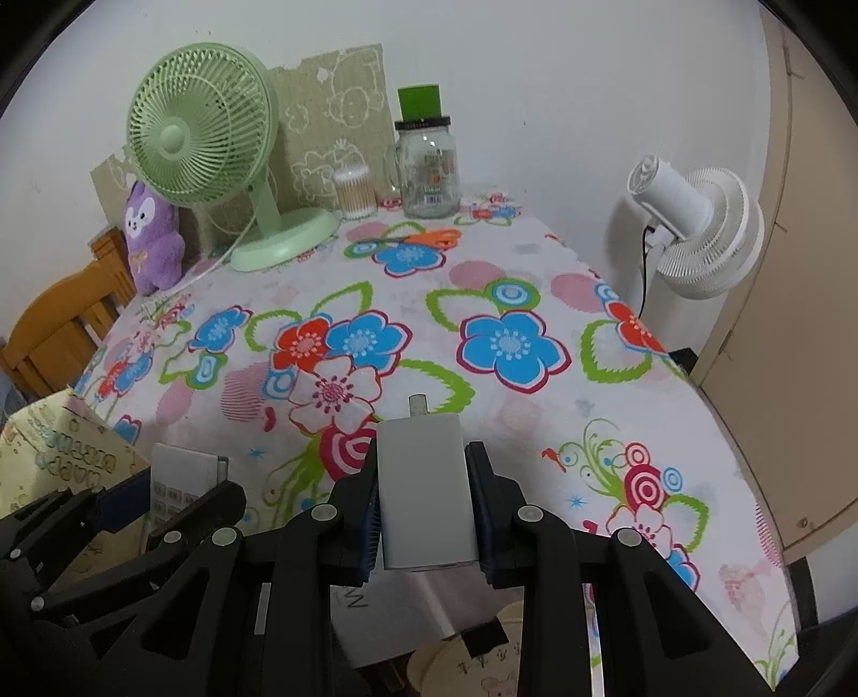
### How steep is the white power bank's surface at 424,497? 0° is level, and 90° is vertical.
10 degrees

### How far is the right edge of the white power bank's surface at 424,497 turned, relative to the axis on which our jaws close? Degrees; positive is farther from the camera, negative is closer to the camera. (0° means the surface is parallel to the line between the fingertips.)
-8

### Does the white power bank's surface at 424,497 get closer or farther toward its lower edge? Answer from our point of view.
closer

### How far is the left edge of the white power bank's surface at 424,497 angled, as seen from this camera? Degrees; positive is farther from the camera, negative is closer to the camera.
8

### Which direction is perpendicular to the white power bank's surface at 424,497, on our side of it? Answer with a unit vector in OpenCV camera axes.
x=-0.12, y=-0.59, z=-0.80

